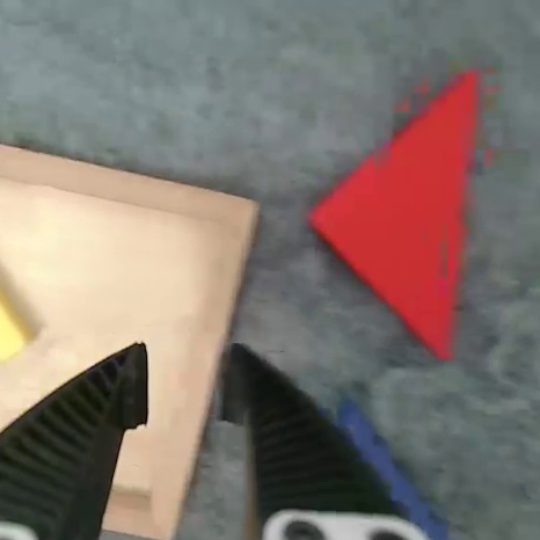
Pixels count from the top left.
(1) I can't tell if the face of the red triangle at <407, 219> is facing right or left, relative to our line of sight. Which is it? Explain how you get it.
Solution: Normal (right, down, forward): [0.21, 0.10, -0.97]
Result: Right
